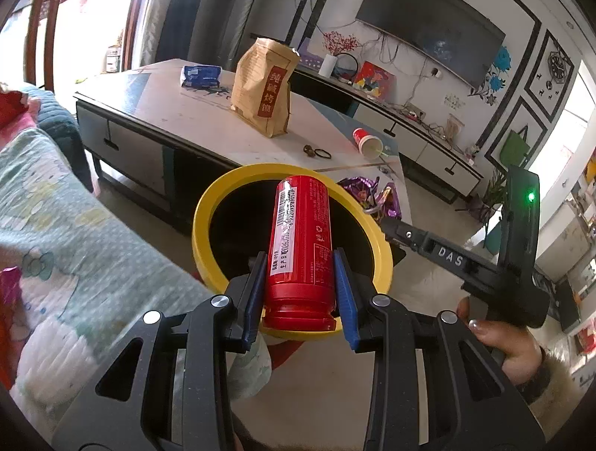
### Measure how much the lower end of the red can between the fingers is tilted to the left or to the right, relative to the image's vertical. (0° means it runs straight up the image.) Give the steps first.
Ends: lower (299,330); upper (303,175)
Result: to the left by 2 degrees

